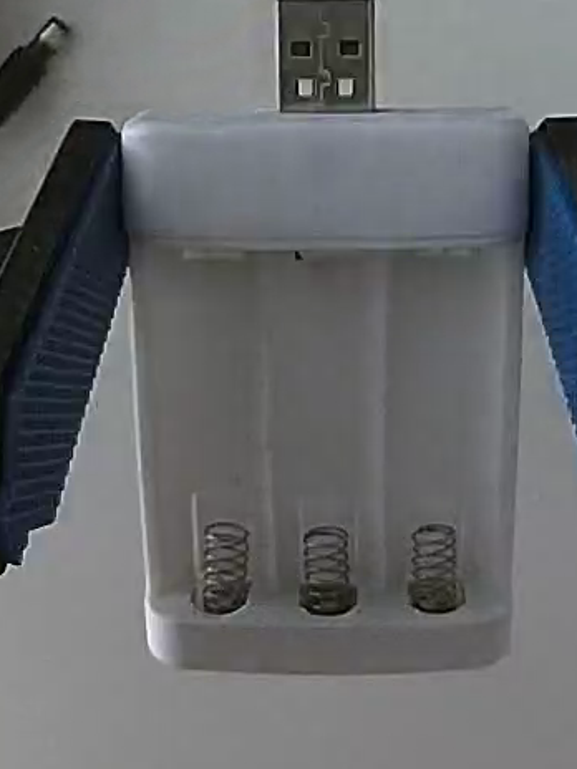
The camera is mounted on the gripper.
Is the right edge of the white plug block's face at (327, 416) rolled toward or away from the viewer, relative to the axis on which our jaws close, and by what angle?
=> 3 degrees toward.
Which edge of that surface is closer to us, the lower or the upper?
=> Upper.
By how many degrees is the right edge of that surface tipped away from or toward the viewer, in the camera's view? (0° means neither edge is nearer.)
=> 3 degrees toward.
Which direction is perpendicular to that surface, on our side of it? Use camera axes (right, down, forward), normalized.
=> (-0.09, 0.37, -0.92)
